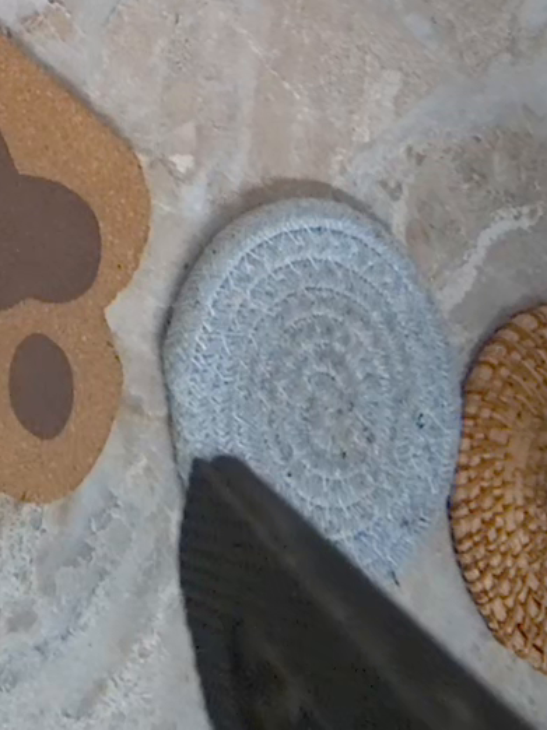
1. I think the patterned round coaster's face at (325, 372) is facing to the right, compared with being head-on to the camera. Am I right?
yep
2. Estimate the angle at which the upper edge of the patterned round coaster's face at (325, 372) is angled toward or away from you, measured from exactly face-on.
13° toward
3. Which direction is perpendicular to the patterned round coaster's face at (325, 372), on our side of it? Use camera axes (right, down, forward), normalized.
x=0.67, y=0.16, z=-0.73
